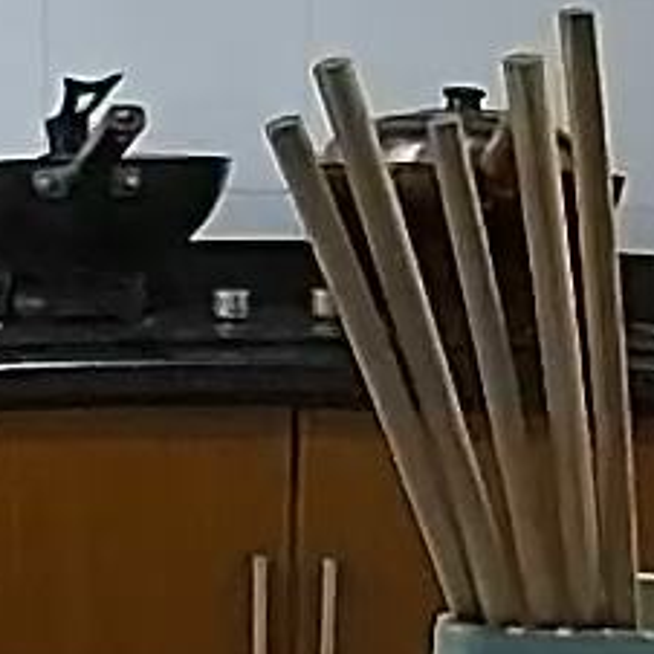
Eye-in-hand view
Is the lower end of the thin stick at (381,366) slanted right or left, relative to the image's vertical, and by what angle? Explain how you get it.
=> Ends: lower (475,619); upper (281,116)
Result: Right by 21 deg
